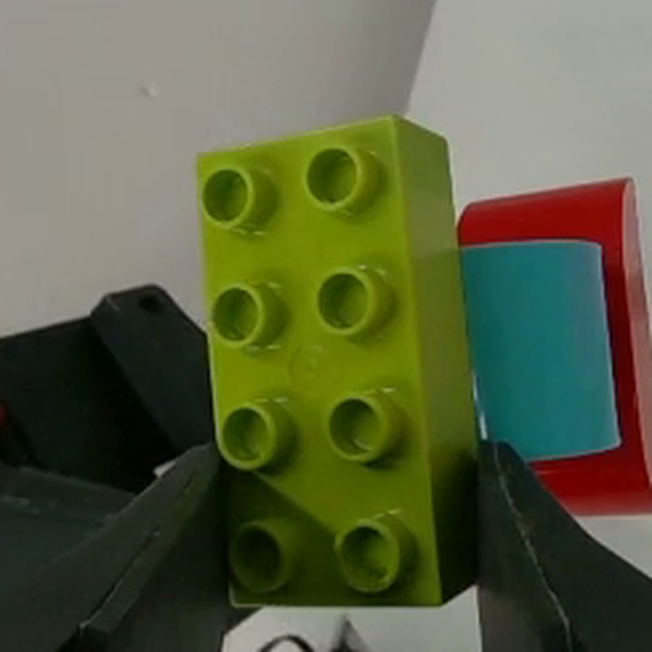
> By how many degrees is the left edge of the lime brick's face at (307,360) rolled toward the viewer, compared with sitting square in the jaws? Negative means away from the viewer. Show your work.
Normal (right, down, forward): (-0.36, -0.05, -0.93)
Line between the fingertips: (1.00, -0.01, -0.07)
Result: -17
